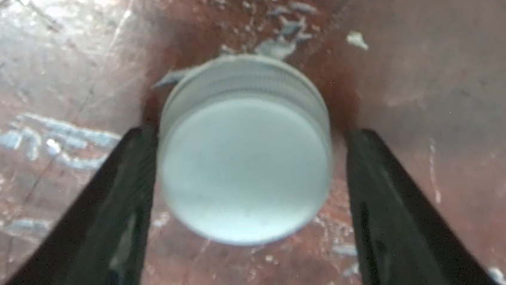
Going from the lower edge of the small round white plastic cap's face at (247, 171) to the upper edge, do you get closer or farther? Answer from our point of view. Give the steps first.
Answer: Normal (right, down, forward): (0.03, 0.59, -0.81)
Result: Closer.
